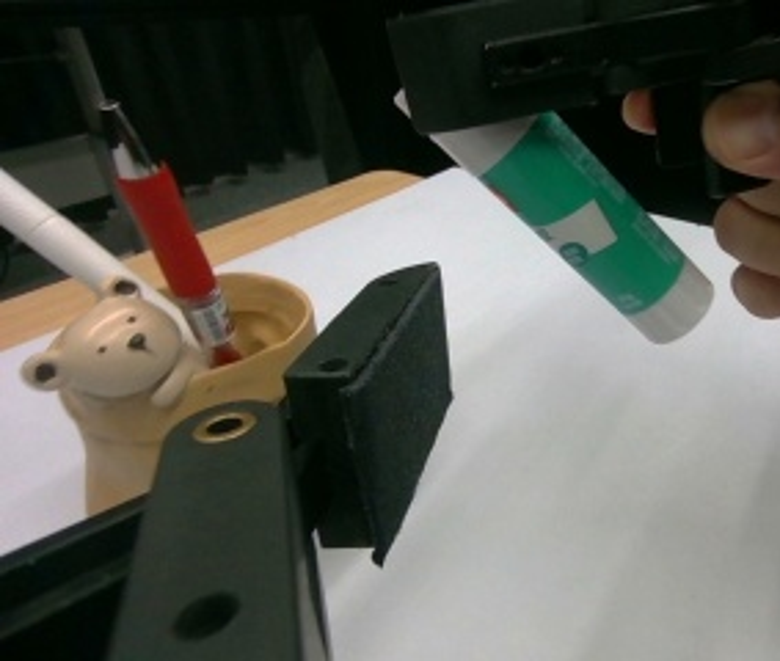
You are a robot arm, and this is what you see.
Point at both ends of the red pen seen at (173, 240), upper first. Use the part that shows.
(104, 101) and (232, 362)
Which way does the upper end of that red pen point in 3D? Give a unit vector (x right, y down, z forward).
(-0.14, -0.70, -0.70)
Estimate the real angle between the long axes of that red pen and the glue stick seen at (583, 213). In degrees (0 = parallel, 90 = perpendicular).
48 degrees
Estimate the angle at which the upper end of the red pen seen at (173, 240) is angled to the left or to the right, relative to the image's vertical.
26 degrees to the left
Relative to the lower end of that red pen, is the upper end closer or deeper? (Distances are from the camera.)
Closer
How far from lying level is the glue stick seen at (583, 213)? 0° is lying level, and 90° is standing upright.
43 degrees
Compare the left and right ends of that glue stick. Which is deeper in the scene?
The right end
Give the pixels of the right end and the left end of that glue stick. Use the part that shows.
(698, 321) and (461, 99)
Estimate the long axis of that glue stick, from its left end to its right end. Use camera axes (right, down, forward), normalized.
(0.80, 0.55, 0.24)
